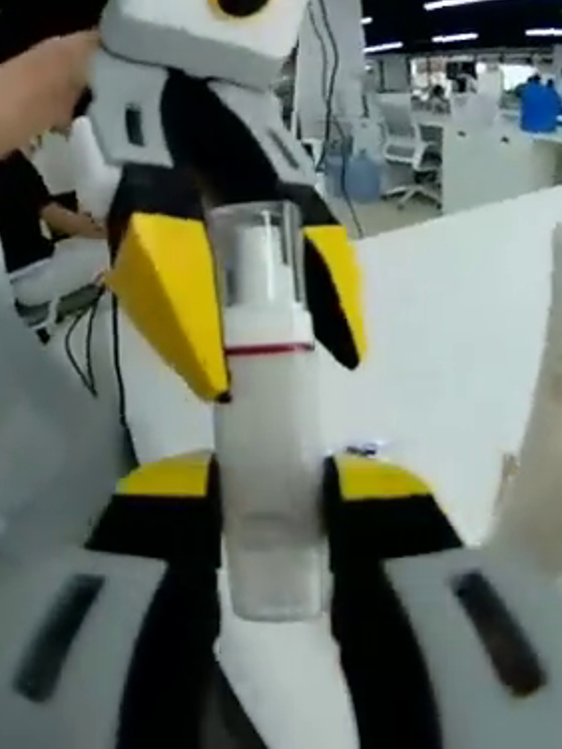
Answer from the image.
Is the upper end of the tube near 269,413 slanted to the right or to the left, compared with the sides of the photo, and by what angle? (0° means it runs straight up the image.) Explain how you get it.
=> Ends: upper 265,202; lower 275,620
Result: left by 1°
